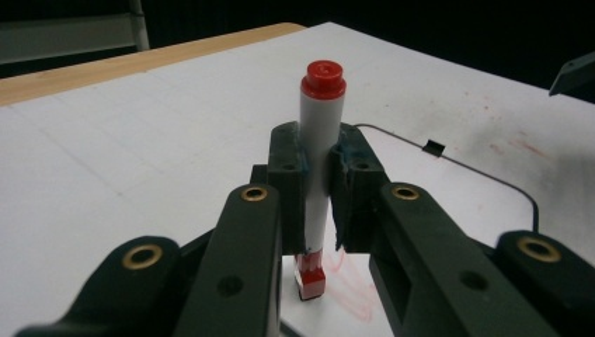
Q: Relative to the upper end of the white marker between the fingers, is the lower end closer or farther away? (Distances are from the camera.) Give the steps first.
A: Ends: lower column 309, row 300; upper column 323, row 60
Axis, upper to lower (right, down, forward): x=-0.02, y=0.87, z=0.50
Result: farther away
